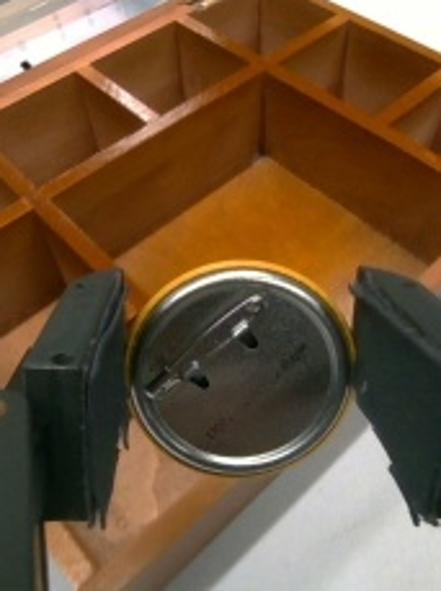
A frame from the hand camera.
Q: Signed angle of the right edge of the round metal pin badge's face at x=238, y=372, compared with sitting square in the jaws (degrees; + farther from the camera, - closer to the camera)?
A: 0
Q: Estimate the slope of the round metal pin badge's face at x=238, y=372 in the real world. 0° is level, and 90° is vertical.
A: 36 degrees.
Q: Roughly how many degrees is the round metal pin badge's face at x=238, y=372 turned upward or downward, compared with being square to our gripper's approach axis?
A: Upward by 17 degrees.
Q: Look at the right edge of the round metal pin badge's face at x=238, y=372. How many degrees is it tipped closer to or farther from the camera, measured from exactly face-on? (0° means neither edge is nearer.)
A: Farther from the camera by 6 degrees.
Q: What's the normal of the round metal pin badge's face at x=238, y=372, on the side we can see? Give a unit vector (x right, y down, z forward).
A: [0.07, 0.03, -1.00]
